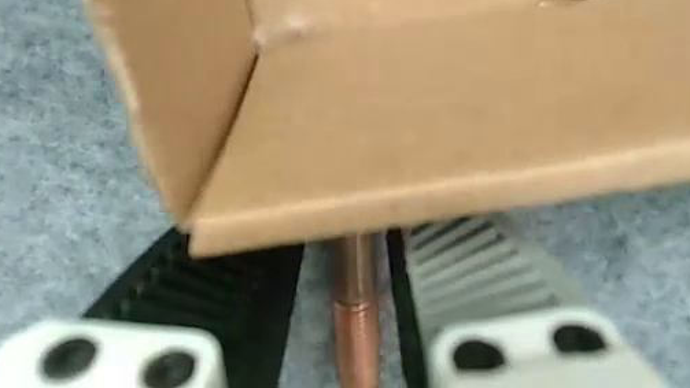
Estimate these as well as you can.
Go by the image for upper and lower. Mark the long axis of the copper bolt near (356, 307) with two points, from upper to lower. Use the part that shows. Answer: (355, 233) and (356, 387)
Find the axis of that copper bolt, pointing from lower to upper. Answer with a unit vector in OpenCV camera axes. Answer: x=-0.02, y=-0.80, z=-0.61
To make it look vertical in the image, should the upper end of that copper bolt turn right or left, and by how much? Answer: turn it 1 degree right
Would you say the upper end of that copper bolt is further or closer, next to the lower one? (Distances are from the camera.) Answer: closer
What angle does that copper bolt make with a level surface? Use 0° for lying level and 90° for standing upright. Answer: 4 degrees
